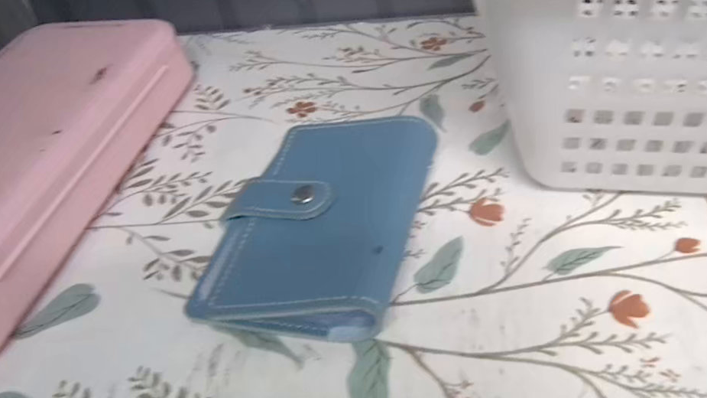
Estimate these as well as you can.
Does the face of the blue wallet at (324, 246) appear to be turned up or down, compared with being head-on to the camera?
Up.

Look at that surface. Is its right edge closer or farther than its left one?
Closer.

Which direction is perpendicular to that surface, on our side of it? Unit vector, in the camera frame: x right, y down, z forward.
x=-0.29, y=-0.74, z=-0.61

